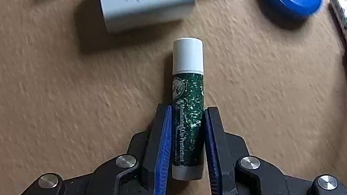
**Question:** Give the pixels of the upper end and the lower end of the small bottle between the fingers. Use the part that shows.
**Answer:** (188,37) and (188,180)

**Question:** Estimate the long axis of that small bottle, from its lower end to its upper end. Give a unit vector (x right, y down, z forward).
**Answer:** x=0.02, y=-0.98, z=0.21

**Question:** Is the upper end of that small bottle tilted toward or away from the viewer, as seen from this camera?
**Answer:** Away

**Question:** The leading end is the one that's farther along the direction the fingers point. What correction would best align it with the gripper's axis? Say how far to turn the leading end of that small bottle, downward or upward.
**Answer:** Turn it 51 degrees down

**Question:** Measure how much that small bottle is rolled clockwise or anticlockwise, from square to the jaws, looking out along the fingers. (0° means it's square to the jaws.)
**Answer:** 0 degrees

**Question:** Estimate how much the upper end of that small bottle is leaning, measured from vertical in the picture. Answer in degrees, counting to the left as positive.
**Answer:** 0

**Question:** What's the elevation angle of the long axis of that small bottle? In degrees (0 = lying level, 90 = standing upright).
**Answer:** 5 degrees

